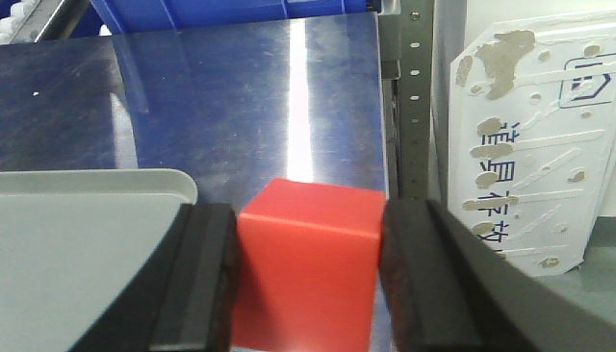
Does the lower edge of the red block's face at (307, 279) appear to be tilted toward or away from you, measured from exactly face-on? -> Away.
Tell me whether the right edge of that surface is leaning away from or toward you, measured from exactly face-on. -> Toward.
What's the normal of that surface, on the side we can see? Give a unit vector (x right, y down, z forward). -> x=-0.15, y=0.40, z=-0.90
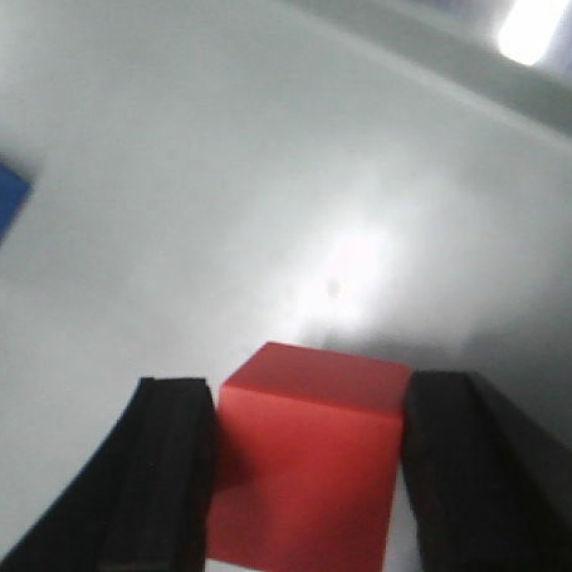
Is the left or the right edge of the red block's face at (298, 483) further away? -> Left.
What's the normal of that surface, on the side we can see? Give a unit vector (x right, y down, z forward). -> x=-0.21, y=0.18, z=-0.96
